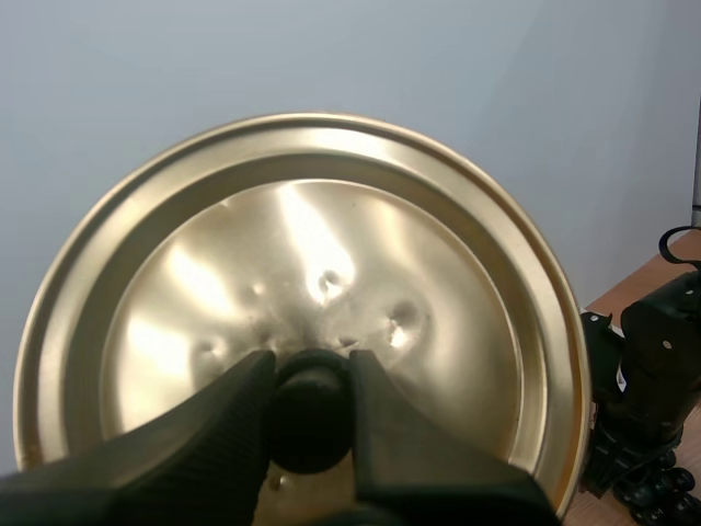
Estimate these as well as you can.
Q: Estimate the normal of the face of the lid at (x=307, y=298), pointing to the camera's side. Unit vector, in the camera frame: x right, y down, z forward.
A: x=0.00, y=-0.01, z=-1.00
